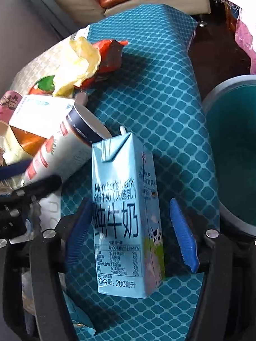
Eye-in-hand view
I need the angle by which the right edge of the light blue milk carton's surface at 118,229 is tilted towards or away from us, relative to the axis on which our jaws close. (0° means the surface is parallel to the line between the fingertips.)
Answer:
towards us by 23°
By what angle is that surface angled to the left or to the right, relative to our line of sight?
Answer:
to the left by 27°
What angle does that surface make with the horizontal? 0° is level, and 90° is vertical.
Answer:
0°
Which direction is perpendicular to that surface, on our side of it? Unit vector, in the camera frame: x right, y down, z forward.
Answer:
x=-0.41, y=-0.25, z=-0.88
